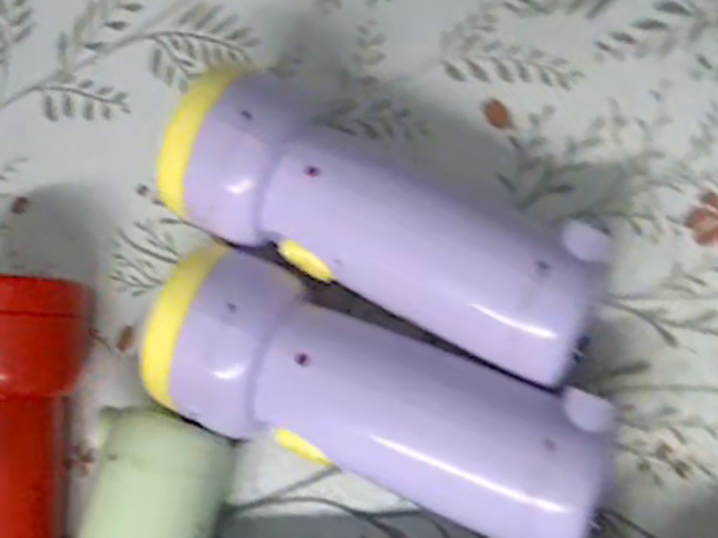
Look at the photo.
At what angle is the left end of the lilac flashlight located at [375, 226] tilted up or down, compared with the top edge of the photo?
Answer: Up by 28°.
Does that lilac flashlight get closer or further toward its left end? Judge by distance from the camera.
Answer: Further.
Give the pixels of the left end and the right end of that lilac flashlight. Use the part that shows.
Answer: [172, 118] and [584, 338]
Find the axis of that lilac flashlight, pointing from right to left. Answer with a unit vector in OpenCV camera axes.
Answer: x=-0.85, y=-0.44, z=0.29
